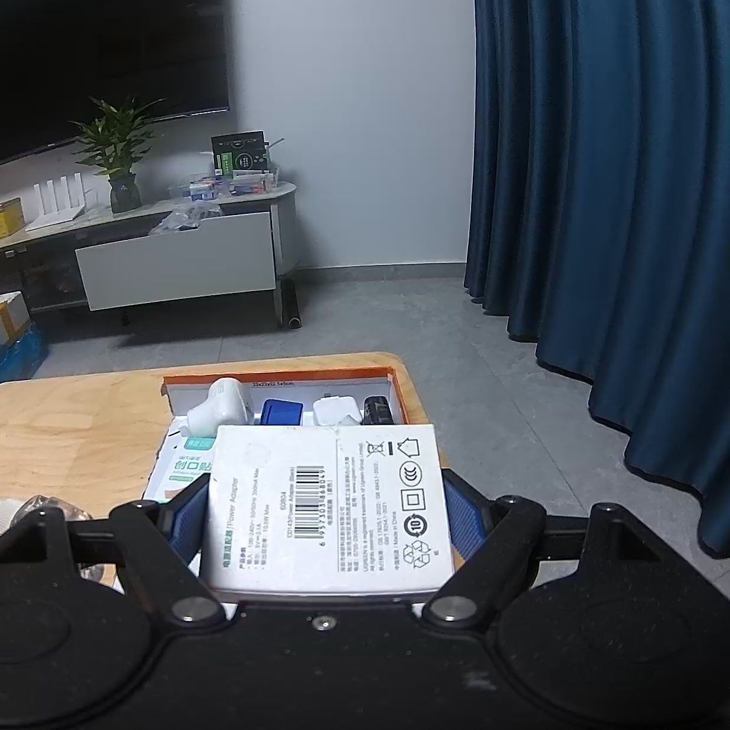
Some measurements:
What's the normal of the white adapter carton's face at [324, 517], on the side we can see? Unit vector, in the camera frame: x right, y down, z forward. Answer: x=0.07, y=-0.66, z=-0.75
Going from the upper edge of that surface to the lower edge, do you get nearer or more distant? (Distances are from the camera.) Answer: Nearer.
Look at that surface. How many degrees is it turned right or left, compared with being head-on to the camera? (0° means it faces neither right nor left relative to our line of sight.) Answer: 0 deg.
